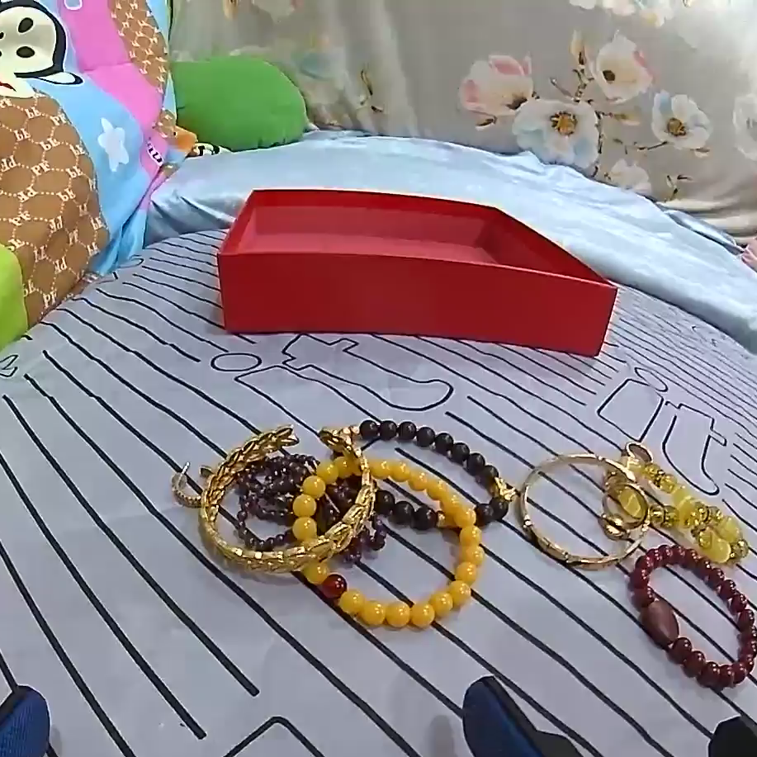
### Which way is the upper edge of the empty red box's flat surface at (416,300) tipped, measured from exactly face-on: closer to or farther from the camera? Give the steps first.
Normal (right, down, forward): x=0.11, y=0.53, z=-0.84
Result: closer to the camera

